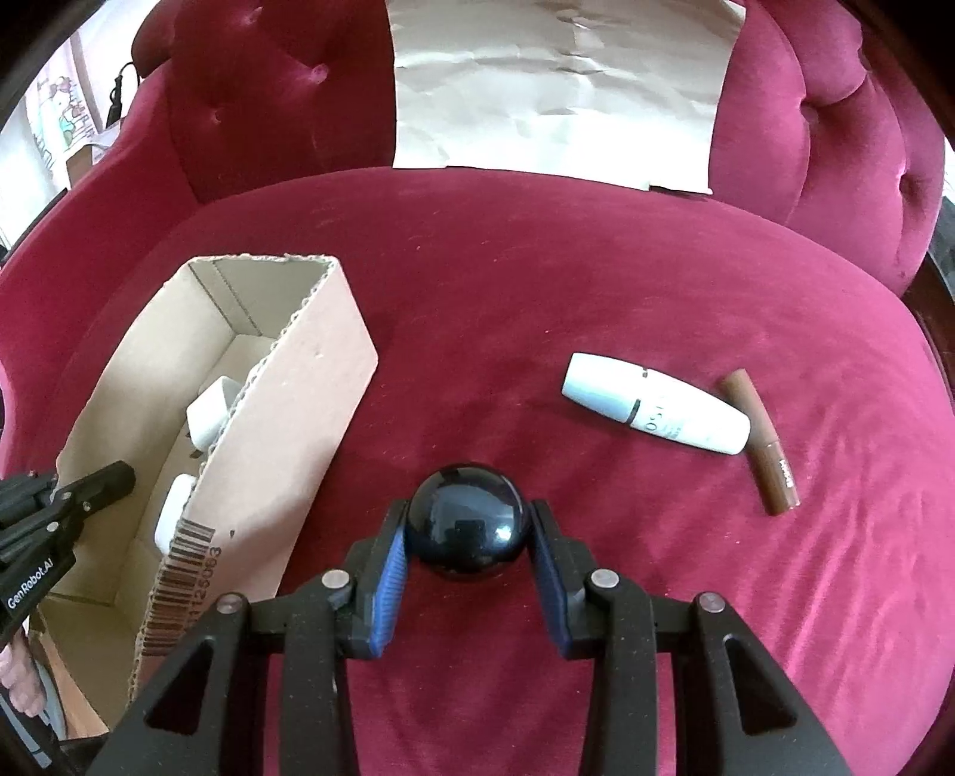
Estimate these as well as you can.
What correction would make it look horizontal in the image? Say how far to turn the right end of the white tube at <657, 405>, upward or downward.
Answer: turn it 20 deg up
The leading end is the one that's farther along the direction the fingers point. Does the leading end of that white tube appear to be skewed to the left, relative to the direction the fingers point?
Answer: yes
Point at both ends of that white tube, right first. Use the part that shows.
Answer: <746, 439> and <566, 374>
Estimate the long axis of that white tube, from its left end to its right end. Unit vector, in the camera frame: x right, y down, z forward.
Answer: [0.92, 0.30, -0.24]
